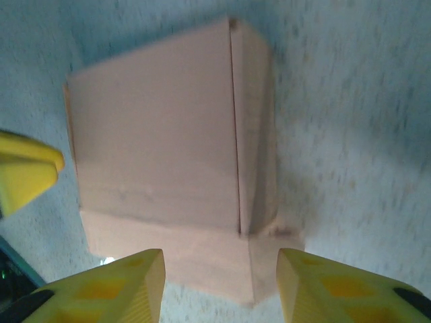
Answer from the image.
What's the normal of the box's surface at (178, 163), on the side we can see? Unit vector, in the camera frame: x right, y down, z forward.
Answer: (-0.54, 0.11, -0.83)
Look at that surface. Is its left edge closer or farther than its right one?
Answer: Farther.
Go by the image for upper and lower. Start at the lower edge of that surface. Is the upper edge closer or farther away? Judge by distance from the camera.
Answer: Closer.
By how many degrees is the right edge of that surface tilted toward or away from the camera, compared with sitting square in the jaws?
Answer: 32 degrees toward the camera.
